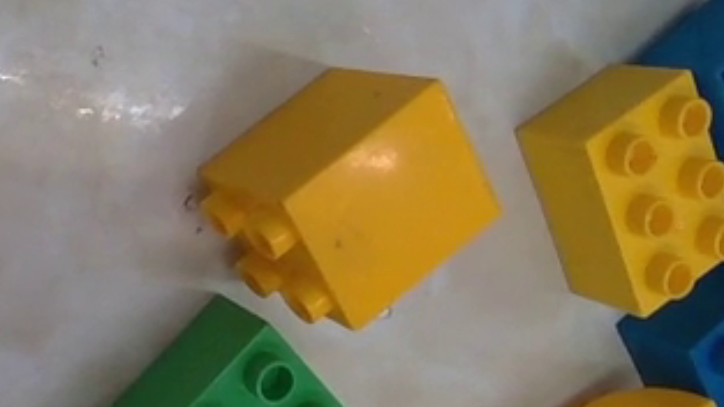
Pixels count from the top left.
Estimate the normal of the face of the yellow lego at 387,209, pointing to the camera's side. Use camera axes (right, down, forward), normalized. x=0.59, y=0.17, z=-0.79
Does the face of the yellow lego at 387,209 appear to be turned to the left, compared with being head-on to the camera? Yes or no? No
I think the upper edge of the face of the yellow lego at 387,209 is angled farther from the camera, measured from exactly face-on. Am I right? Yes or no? No
